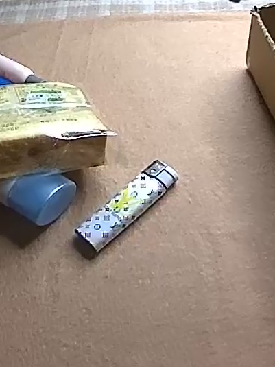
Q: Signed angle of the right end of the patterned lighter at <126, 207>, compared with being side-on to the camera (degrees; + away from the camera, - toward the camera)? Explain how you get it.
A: Ends: right <171, 167>; left <80, 246>
Axis, left to right (right, down, forward): x=0.71, y=-0.63, z=0.32
Result: 16
